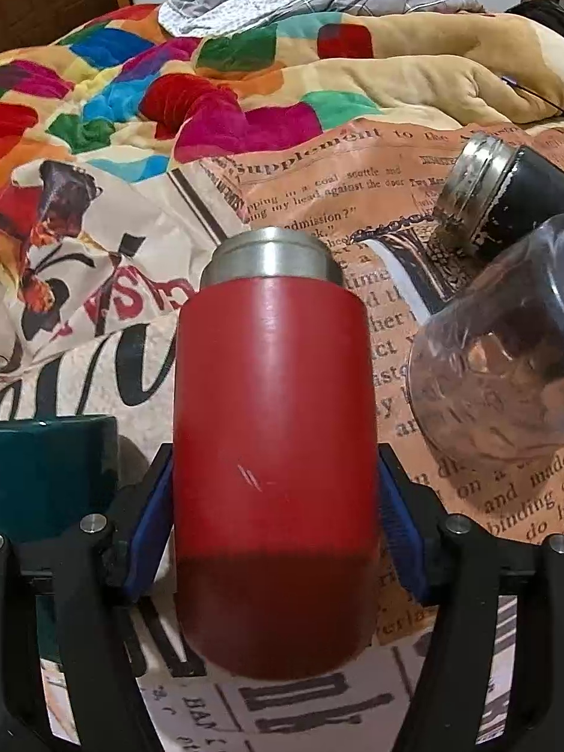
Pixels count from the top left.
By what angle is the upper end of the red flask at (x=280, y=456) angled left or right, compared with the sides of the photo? Left by 1 degree
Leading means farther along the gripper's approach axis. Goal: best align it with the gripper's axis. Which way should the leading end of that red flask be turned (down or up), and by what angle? Turn it down by 60 degrees
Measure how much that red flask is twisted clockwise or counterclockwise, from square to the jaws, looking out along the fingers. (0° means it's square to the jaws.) Counterclockwise by 2 degrees
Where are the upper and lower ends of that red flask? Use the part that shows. (x=275, y=227) and (x=285, y=679)
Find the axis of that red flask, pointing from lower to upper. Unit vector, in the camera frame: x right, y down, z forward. [-0.02, -0.98, 0.20]
